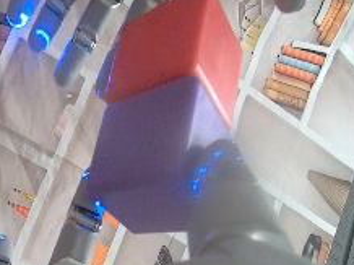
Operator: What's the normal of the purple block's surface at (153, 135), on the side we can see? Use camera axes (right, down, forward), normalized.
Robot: (-0.39, -0.57, -0.72)
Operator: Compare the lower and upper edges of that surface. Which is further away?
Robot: the upper edge
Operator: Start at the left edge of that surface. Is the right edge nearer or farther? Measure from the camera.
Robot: nearer
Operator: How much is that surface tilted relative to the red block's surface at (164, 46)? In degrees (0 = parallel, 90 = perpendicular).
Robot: 1 degree
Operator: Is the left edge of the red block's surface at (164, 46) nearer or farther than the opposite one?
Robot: farther
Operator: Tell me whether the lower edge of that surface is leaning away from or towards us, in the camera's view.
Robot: towards us
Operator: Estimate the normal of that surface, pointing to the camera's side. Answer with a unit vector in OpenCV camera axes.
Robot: (-0.38, -0.59, -0.71)
